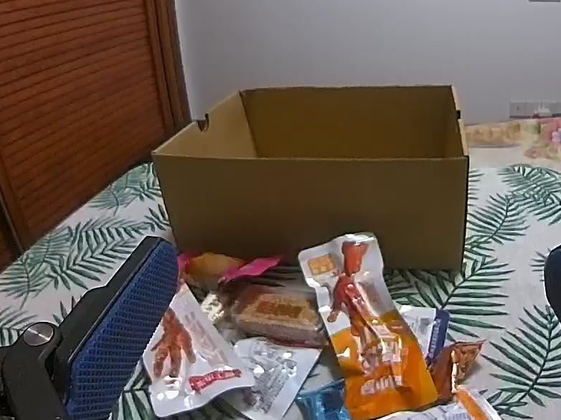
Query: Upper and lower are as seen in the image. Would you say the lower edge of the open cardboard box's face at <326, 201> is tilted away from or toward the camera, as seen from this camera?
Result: Away.
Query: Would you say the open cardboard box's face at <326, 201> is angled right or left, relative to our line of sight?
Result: Left.
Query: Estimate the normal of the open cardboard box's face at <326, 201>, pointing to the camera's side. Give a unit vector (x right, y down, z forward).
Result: (-0.28, 0.55, -0.79)
